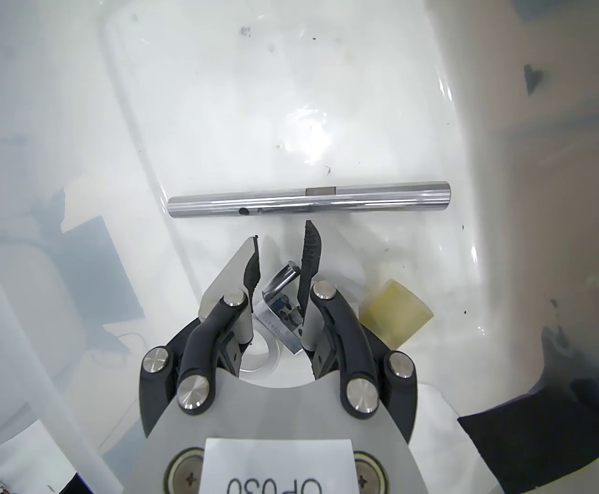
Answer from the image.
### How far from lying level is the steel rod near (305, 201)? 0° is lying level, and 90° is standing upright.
0°

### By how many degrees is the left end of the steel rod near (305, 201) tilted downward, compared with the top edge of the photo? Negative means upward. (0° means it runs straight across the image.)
3

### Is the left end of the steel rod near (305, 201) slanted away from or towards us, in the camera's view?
Away from us

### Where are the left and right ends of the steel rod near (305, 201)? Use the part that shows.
(167, 208) and (450, 194)

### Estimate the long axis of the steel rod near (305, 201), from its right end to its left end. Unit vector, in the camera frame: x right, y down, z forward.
x=-0.98, y=0.01, z=0.21

